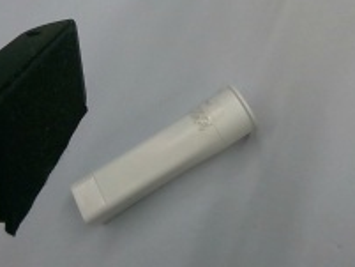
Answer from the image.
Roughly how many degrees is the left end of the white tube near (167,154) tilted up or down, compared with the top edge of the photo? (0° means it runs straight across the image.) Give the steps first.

Ends: left (78,210); right (246,104)
Result: down by 32°

